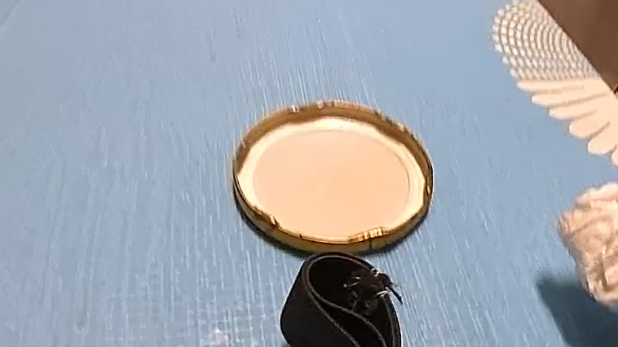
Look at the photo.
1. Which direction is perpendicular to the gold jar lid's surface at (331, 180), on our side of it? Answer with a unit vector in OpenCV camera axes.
[0.03, -0.70, -0.71]
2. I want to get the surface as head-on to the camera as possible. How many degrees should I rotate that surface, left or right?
Turn it left by 5 degrees.
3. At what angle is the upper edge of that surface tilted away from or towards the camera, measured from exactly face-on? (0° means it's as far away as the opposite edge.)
Away by 44 degrees.
